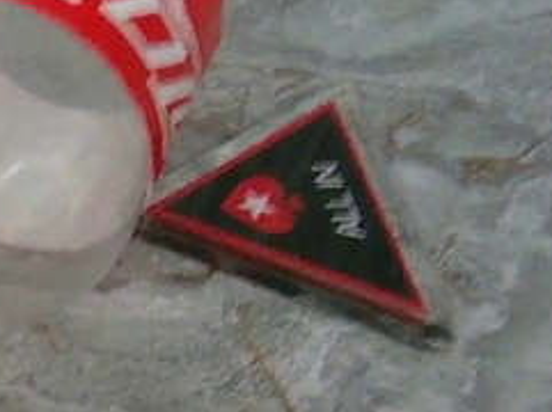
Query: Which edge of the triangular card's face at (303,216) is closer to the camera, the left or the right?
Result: left
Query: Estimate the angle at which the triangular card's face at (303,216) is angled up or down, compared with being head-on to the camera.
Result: up by 39 degrees
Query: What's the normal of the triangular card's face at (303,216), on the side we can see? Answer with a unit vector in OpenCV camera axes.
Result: (0.31, -0.60, -0.74)
